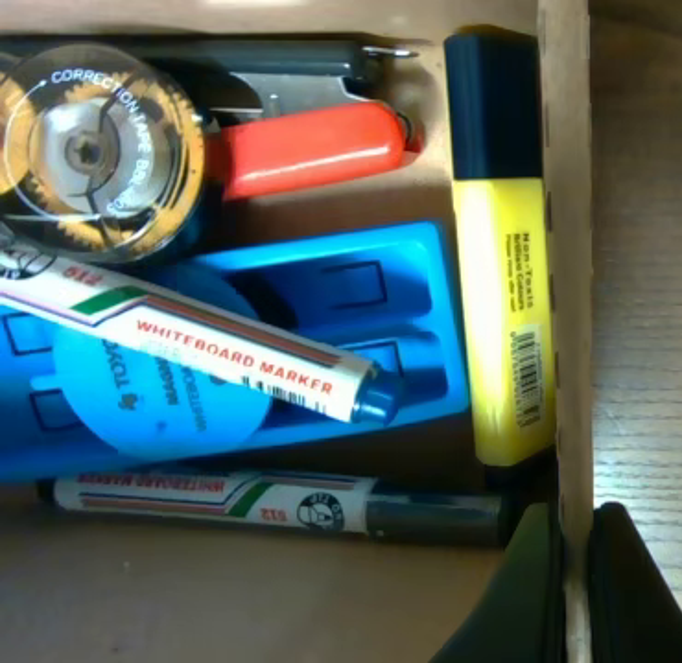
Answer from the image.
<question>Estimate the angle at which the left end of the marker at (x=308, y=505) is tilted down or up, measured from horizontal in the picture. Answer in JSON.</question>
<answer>{"direction": "up", "degrees": 5}</answer>
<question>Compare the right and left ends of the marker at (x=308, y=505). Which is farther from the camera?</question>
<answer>the left end</answer>
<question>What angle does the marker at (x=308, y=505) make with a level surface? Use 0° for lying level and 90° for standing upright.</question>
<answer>8 degrees</answer>
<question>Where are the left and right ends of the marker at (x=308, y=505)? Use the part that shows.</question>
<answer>(x=39, y=482) and (x=514, y=524)</answer>
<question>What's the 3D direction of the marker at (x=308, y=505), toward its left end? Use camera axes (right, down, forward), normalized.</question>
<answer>[-0.88, -0.05, 0.47]</answer>
